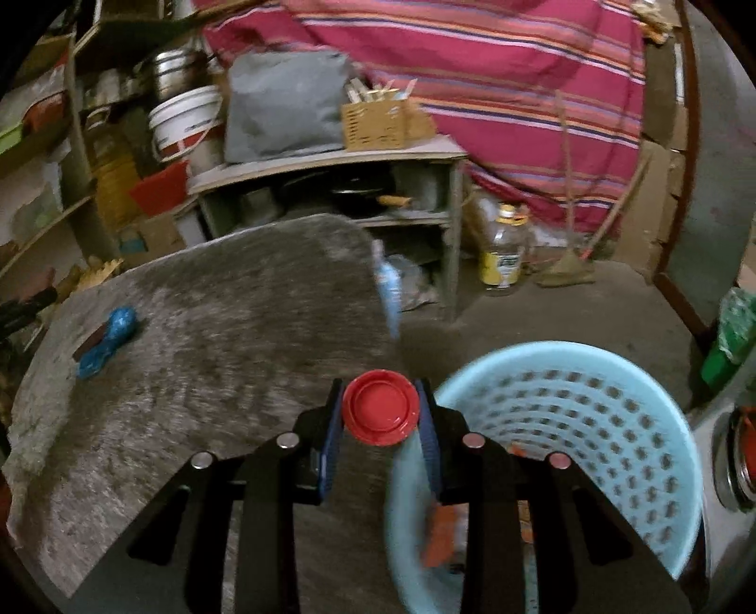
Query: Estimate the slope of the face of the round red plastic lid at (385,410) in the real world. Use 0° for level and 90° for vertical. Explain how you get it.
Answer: Normal (right, down, forward): x=-0.06, y=-0.43, z=-0.90
Up: x=-0.11, y=-0.75, z=-0.65
Result: 24 deg
